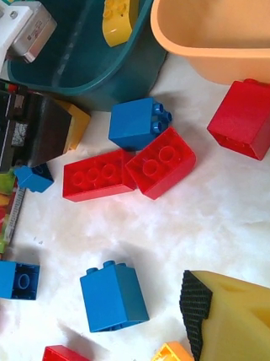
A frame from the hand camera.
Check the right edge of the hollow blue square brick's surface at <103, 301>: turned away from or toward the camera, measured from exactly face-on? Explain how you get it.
Normal (right, down, forward): (-0.48, -0.29, -0.83)
Result: Toward.
